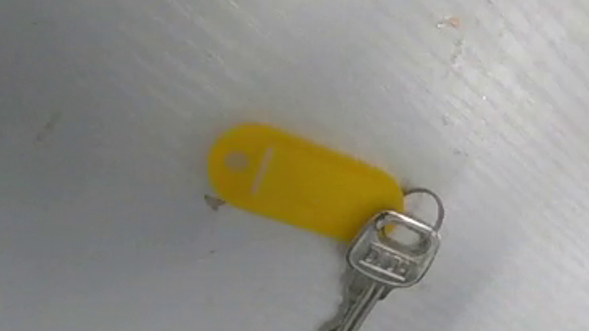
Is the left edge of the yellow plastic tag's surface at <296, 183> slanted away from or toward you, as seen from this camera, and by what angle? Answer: toward by 4 deg
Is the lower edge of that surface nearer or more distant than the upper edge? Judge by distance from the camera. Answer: more distant
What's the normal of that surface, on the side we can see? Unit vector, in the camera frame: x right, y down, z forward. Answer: [0.06, 0.30, -0.95]
